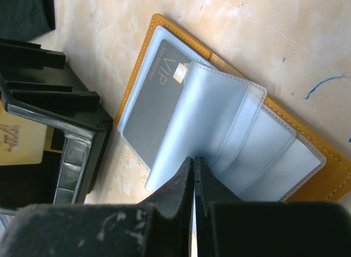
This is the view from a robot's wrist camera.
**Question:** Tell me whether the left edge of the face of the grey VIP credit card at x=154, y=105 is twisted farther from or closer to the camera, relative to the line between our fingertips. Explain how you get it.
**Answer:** Normal (right, down, forward): [-0.69, 0.07, -0.72]
Line between the fingertips: [0.99, 0.01, -0.10]
Result: farther from the camera

